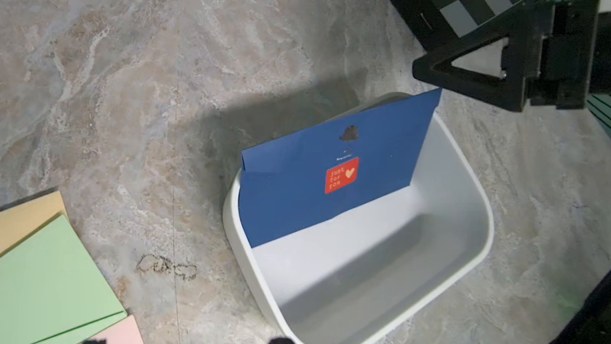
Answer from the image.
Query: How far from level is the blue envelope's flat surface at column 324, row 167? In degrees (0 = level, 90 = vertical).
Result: 47°
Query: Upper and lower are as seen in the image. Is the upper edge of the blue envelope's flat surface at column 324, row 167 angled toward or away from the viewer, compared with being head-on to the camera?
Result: toward
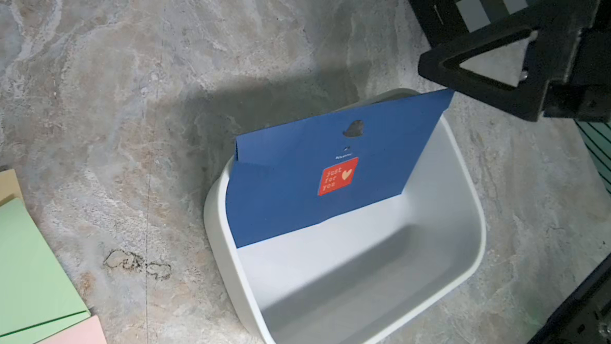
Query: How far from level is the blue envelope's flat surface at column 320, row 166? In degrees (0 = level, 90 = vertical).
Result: 47°
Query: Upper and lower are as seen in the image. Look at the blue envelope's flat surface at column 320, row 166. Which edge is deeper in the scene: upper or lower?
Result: lower
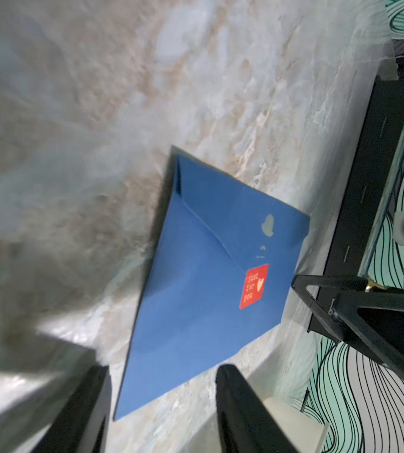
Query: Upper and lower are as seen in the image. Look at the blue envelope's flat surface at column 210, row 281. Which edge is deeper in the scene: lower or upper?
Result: lower
